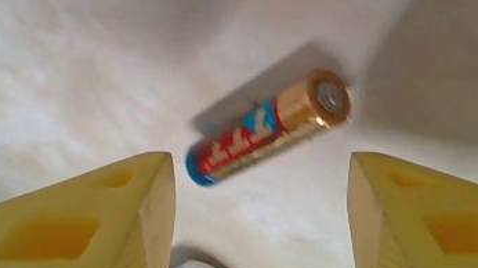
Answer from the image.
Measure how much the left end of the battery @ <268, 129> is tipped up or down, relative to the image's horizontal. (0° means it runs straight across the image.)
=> 28 deg down
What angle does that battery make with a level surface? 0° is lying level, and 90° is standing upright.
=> 2 deg
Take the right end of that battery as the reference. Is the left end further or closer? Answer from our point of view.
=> Further
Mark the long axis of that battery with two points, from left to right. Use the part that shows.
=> <188, 172> and <346, 86>
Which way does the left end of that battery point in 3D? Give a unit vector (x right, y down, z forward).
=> (-0.58, 0.31, 0.75)
